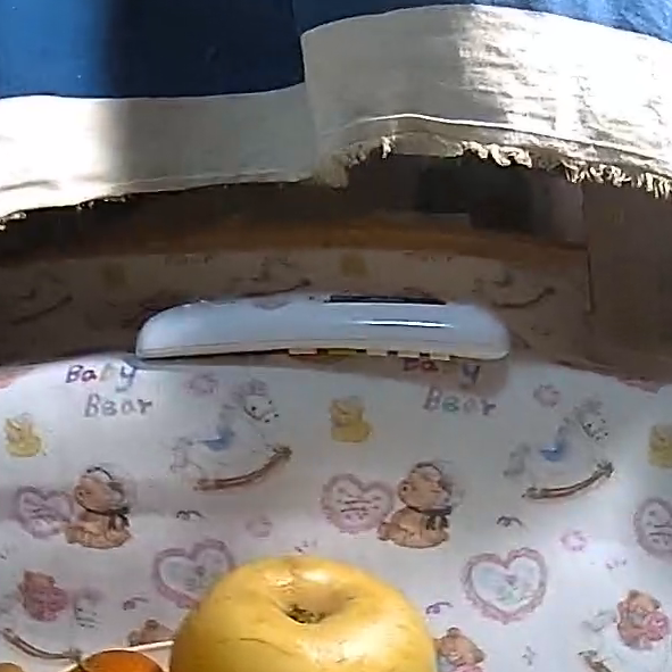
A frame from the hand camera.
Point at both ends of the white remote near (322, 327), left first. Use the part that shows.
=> (132, 335) and (511, 339)
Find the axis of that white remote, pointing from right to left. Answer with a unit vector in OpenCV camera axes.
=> [-0.99, -0.01, 0.14]
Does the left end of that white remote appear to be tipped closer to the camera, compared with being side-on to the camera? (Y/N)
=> N
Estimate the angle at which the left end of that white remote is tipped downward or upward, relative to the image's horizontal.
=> Upward by 1 deg
